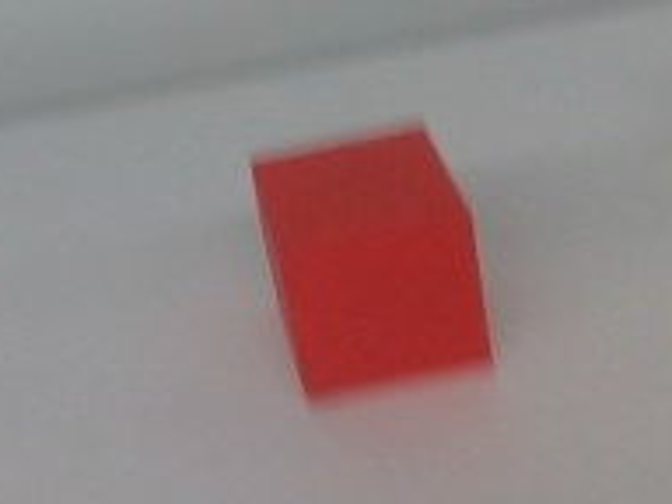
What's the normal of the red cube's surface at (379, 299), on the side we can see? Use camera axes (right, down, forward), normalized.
x=0.16, y=0.53, z=-0.83
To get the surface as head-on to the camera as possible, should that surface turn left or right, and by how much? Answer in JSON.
{"turn": "left", "degrees": 13}
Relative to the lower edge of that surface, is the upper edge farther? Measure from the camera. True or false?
False.
